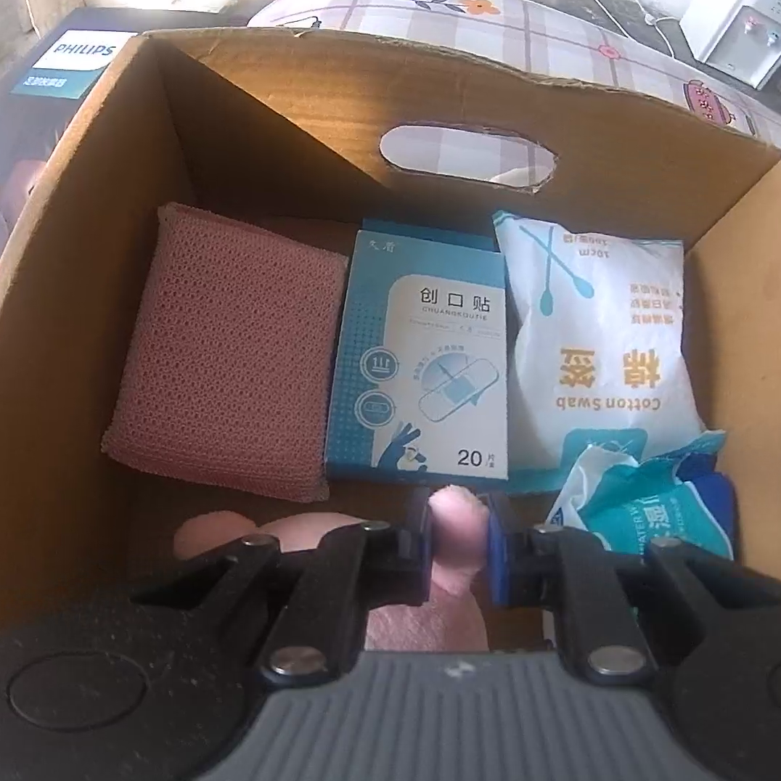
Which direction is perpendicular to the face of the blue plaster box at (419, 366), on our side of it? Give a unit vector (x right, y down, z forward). [0.11, -0.37, -0.92]
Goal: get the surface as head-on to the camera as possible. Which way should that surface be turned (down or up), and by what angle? turn it 25° down
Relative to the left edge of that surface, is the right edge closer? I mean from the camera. no
